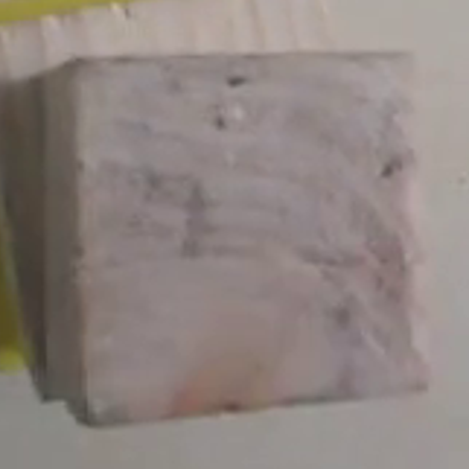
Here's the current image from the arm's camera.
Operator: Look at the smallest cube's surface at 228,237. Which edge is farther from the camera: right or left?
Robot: right
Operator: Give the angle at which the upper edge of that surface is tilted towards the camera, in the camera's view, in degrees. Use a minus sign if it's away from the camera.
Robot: 4
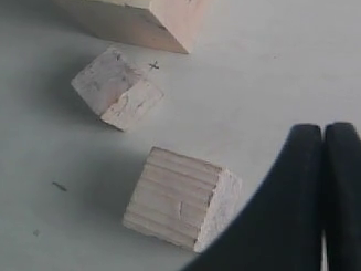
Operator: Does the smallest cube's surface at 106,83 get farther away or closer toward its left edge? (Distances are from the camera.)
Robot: farther away
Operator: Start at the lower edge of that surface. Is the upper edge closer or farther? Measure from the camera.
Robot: farther
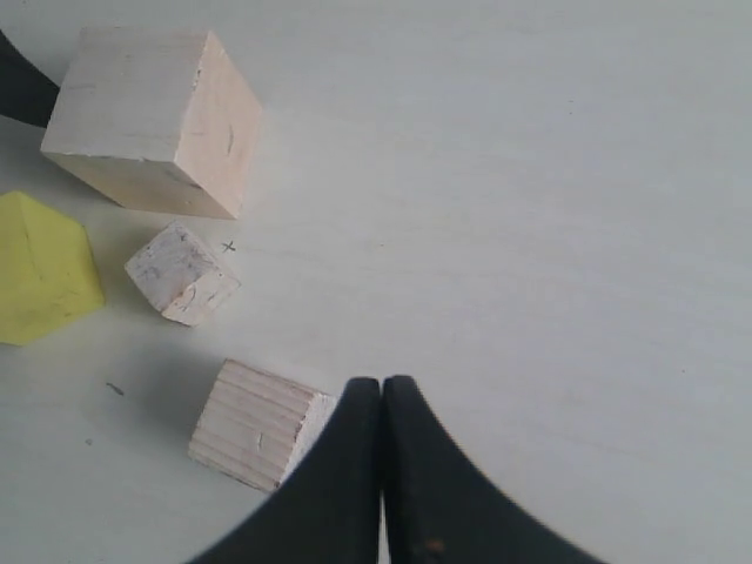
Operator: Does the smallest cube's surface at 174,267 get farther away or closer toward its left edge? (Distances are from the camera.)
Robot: farther away
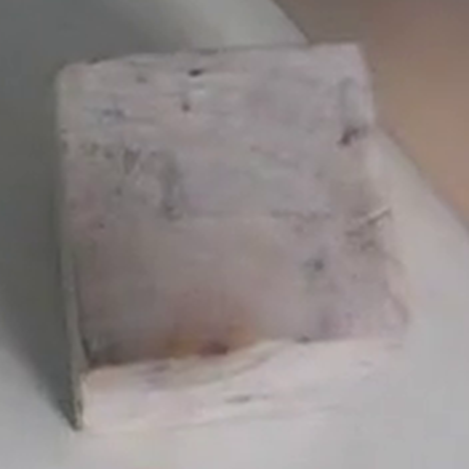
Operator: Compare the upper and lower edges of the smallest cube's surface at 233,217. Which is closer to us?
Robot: lower
